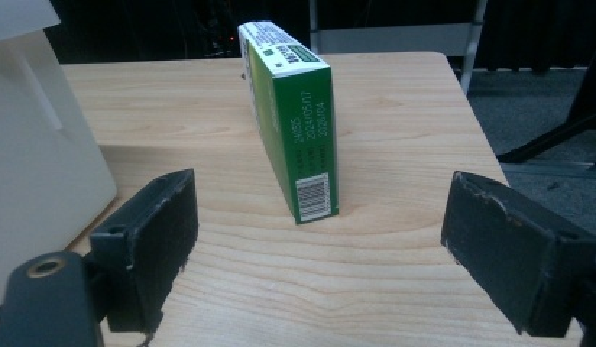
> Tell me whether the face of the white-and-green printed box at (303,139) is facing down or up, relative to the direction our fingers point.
down
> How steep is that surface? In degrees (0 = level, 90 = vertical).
89 deg
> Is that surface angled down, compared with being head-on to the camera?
yes
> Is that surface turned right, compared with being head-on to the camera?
yes
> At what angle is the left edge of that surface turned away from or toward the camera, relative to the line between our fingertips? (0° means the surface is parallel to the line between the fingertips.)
11 deg toward
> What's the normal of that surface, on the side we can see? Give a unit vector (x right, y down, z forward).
x=0.22, y=0.54, z=-0.81
